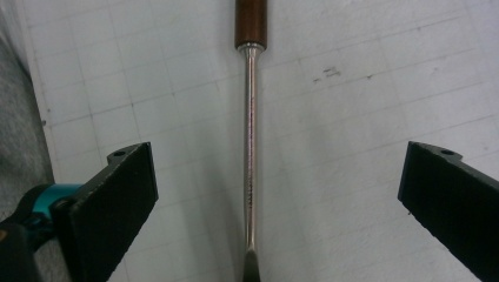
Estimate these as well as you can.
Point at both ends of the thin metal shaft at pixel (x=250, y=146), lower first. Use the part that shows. (x=249, y=250) and (x=251, y=44)
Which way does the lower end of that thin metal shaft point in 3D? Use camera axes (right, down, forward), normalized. [-0.01, 1.00, -0.06]
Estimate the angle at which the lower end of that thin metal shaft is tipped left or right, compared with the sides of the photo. 0°
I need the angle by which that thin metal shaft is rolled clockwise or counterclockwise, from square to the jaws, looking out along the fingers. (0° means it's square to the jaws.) 0°
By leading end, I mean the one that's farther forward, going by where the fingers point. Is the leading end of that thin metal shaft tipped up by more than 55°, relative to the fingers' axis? Yes
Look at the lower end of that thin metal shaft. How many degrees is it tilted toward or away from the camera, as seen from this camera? Toward by 3°
